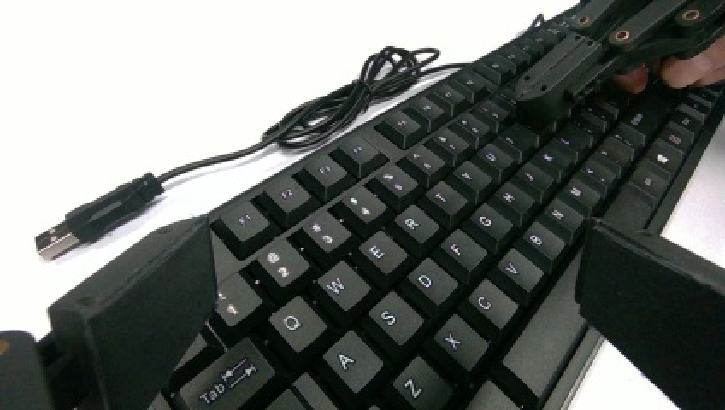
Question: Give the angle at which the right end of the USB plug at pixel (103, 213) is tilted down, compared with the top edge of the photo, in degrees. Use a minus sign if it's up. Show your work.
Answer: Ends: right (159, 182); left (37, 250)
Result: -29

